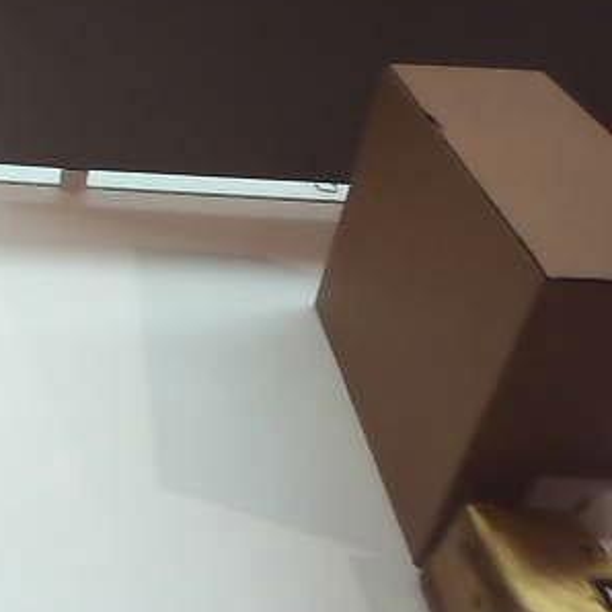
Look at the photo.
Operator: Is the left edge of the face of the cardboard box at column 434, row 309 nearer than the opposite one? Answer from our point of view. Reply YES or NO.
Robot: NO
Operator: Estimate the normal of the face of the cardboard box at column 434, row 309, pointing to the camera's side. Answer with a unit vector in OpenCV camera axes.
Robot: (-0.96, -0.07, -0.29)
